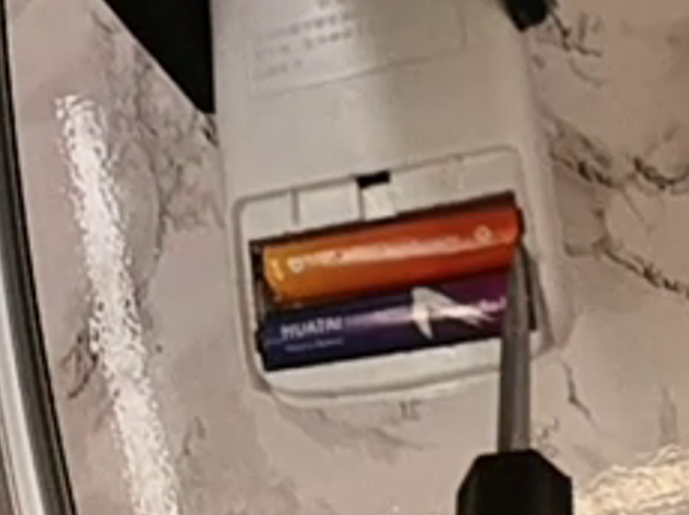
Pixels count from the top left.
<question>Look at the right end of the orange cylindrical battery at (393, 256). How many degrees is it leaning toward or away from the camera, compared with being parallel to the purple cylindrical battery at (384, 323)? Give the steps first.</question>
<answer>Ends: right (522, 229); left (263, 282)
Axis, left to right (right, down, forward): [0.93, -0.19, -0.30]
Other ends: right (511, 302); left (257, 343)
Other axis, left to right: [0.94, -0.17, -0.29]
Result: toward by 1 degree</answer>
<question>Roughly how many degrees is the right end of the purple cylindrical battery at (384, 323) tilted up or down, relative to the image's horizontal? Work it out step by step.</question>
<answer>Ends: right (511, 302); left (257, 343)
Result: up by 9 degrees</answer>
